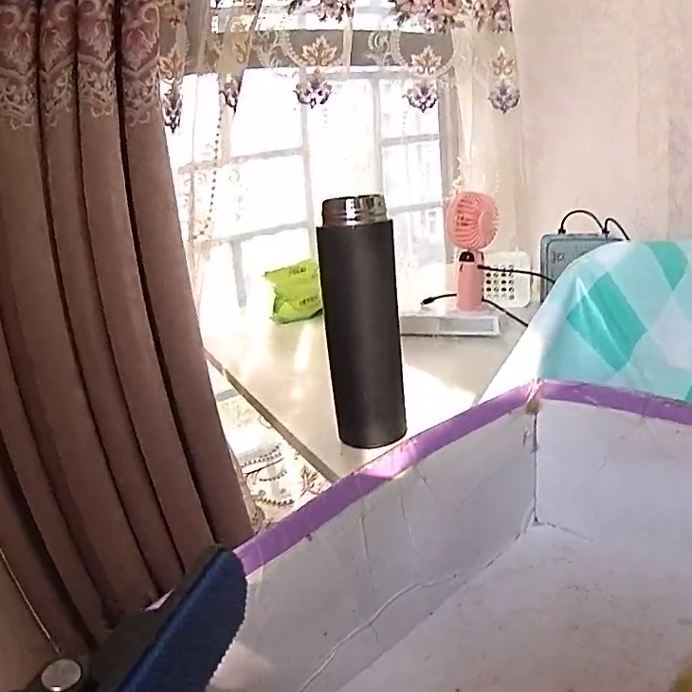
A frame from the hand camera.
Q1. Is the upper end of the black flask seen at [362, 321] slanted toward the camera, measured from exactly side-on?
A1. Yes.

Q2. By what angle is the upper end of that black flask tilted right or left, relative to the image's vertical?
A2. Left by 3 degrees.

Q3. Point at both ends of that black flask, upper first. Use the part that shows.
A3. [358, 195] and [370, 447]

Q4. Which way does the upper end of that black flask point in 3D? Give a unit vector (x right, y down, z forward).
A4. [-0.07, -0.95, -0.29]

